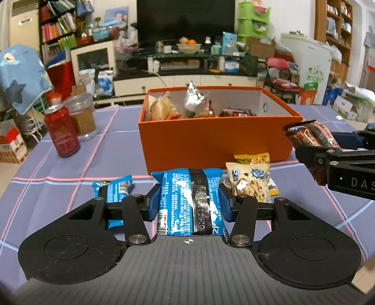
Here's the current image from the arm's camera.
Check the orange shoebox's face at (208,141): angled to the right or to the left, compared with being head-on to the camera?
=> right
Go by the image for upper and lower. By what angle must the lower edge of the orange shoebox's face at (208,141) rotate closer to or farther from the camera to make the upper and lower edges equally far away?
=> turn it 35 degrees closer to the camera
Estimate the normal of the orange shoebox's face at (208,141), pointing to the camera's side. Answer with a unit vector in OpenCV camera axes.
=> x=0.11, y=0.61, z=-0.78
